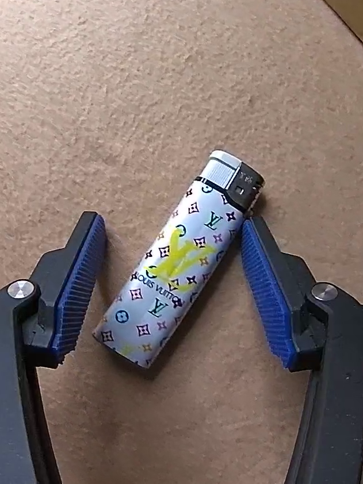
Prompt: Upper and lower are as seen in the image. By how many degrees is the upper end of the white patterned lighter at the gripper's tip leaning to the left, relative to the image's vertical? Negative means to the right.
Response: -31

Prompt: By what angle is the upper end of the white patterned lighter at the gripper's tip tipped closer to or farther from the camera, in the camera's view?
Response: Farther by 4°

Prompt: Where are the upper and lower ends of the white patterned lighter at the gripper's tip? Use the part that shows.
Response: (240, 159) and (120, 356)

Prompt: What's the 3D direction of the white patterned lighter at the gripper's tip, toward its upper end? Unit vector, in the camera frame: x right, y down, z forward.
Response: (0.51, -0.86, 0.11)

